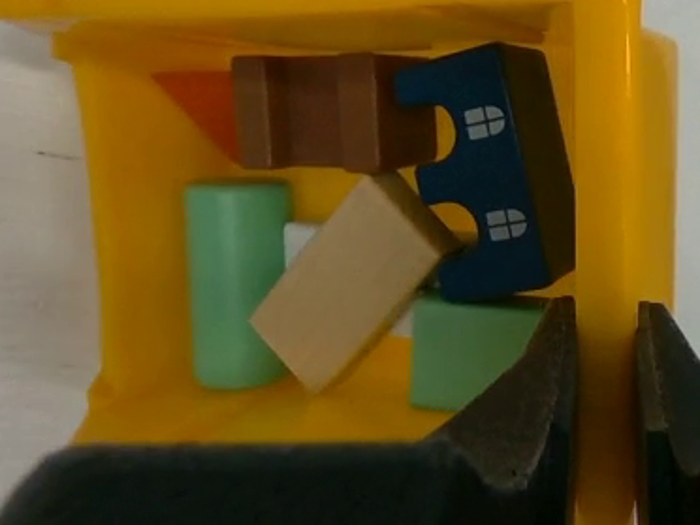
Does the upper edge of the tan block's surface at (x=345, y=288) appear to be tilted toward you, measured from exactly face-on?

Yes

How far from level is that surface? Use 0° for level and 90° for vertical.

50°

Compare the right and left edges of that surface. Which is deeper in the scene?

Left

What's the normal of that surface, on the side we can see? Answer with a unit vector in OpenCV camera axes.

(-0.55, 0.21, -0.81)

